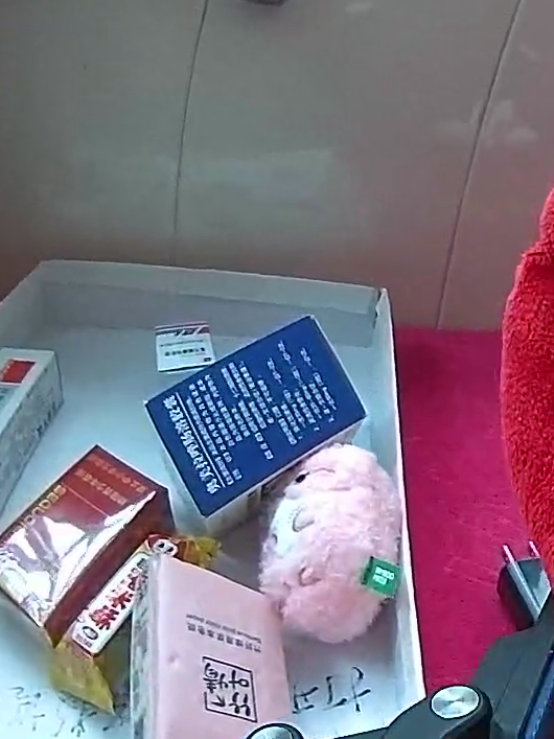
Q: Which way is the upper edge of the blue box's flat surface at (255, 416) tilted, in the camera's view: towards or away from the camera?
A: away
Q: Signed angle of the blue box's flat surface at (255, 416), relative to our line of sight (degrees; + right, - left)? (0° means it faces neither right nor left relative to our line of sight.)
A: 2
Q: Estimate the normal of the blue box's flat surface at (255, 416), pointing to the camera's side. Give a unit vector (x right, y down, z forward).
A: (0.07, -0.41, -0.91)
